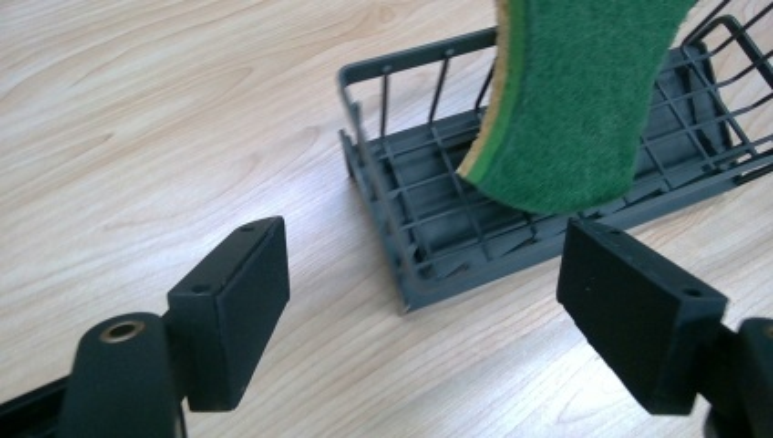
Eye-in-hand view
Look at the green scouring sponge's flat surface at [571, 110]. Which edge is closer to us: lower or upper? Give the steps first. Normal (right, down, forward): (0.21, 0.41, -0.89)
Result: the upper edge
